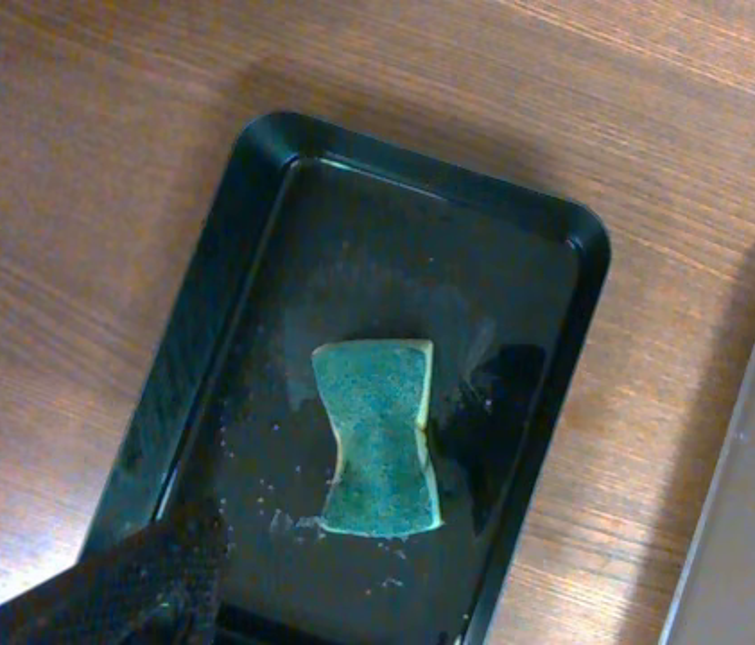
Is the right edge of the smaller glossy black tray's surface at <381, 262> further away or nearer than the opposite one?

Nearer

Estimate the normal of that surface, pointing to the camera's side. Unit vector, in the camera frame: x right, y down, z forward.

x=-0.22, y=-0.07, z=-0.97

